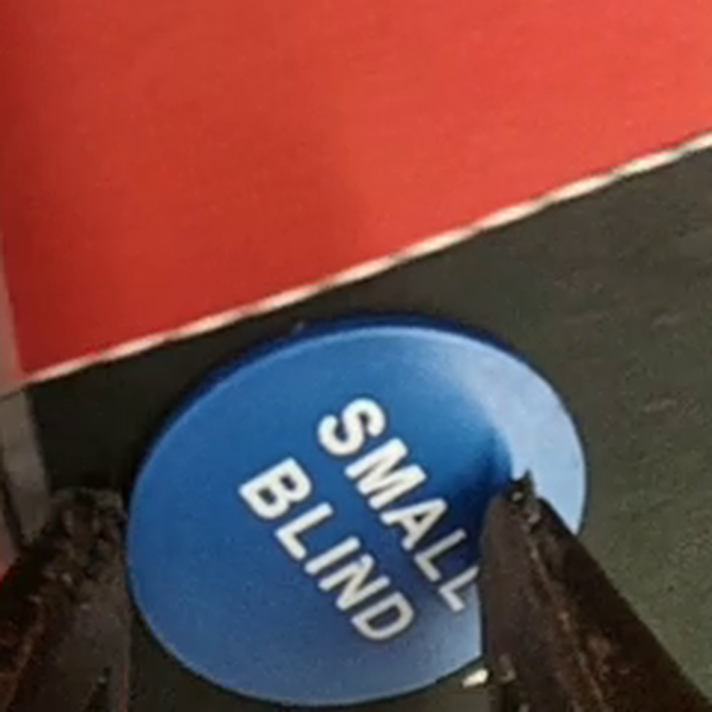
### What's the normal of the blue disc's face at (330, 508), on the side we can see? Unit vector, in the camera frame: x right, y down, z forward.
[0.18, 0.43, -0.88]

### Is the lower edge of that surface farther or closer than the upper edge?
Farther

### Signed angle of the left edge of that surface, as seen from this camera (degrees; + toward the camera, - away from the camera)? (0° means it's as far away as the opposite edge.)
11

